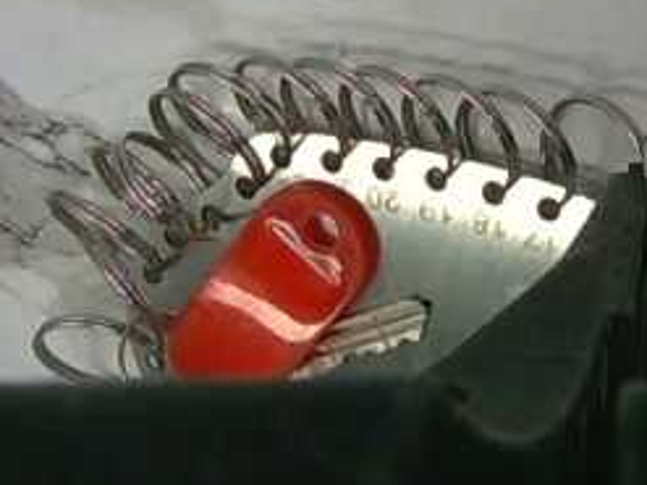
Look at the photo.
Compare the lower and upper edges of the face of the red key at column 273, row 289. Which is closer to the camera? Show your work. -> Normal (right, down, forward): x=-0.41, y=0.23, z=-0.88
Result: upper
